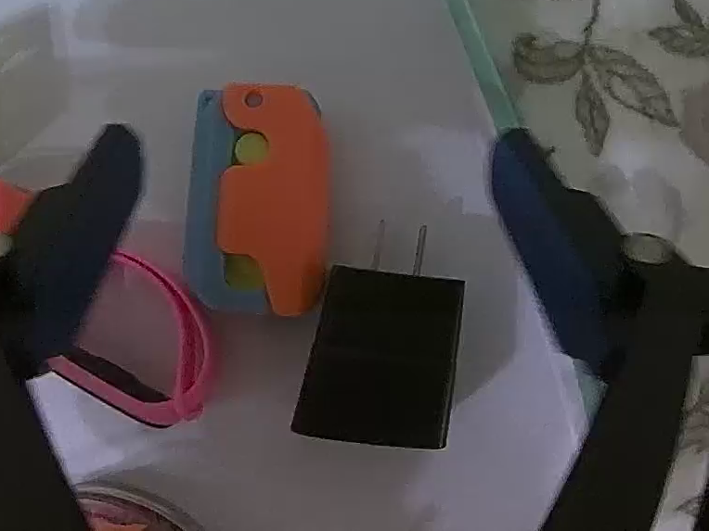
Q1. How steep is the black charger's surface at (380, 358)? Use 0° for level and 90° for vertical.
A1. 2 degrees.

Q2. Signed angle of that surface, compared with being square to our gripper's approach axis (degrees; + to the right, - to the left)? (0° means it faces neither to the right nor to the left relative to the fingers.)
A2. -3

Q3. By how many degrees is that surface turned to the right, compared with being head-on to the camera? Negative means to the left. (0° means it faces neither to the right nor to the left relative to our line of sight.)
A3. 5

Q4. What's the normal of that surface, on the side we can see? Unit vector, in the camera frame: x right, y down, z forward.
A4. [0.04, -0.03, -1.00]

